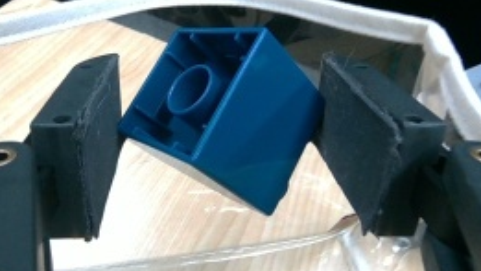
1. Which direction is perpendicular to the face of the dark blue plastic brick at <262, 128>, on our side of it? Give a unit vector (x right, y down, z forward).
(0.59, 0.16, -0.79)
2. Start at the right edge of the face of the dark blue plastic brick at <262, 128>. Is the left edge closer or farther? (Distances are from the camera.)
Closer
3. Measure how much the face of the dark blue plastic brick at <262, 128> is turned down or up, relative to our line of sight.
Down by 11°
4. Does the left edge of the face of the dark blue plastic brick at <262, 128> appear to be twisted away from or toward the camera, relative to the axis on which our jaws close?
Toward
